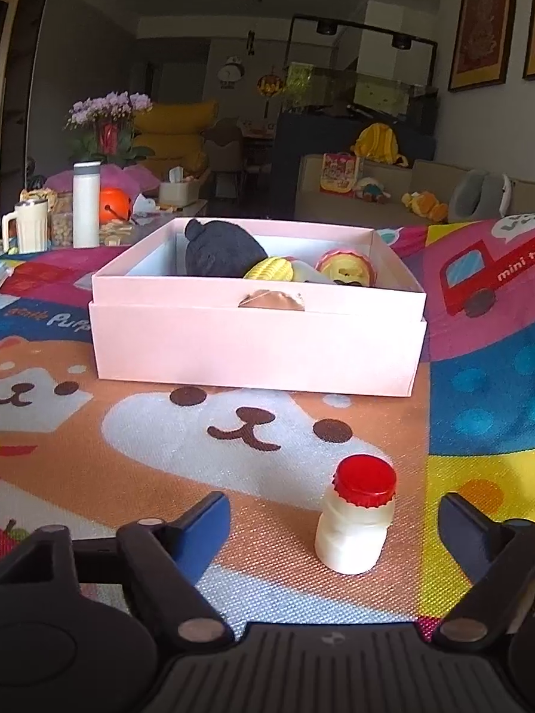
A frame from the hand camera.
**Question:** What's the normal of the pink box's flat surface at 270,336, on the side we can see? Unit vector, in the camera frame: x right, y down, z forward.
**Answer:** (-0.06, 0.43, -0.90)

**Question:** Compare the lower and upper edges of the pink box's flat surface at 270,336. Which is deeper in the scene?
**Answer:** lower

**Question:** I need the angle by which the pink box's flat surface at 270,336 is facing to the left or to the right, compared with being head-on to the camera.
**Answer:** left by 3 degrees

